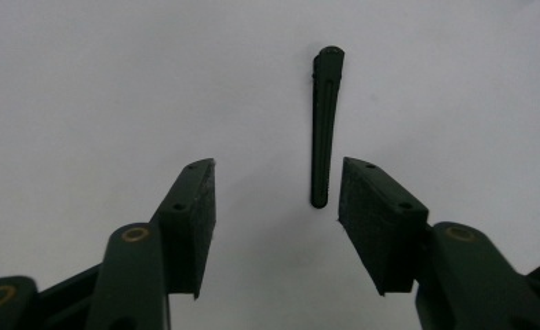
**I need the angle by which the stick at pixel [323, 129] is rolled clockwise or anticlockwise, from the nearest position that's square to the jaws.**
4° clockwise

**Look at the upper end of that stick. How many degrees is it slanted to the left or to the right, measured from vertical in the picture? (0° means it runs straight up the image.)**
4° to the right

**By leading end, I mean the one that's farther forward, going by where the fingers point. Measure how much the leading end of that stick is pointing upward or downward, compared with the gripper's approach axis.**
74° upward

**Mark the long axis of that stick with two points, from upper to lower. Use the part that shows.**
[329, 46] and [317, 208]

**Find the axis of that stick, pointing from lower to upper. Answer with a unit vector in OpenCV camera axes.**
(0.07, -1.00, -0.03)

